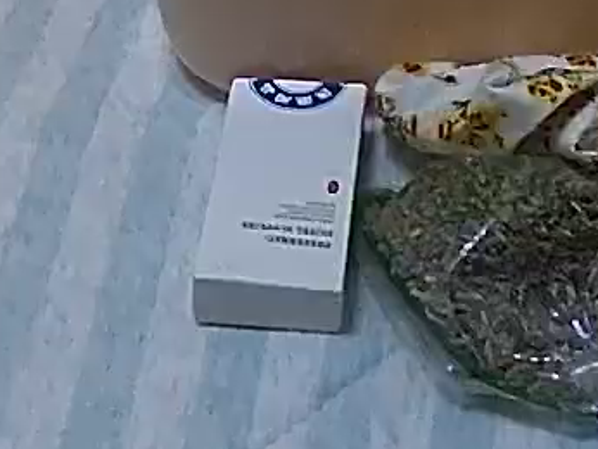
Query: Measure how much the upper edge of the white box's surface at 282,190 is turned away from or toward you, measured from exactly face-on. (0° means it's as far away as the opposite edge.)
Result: away by 41 degrees
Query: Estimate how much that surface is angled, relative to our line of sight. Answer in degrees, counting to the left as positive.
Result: 3
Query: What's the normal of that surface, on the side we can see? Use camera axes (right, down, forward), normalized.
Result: (-0.04, -0.64, -0.77)
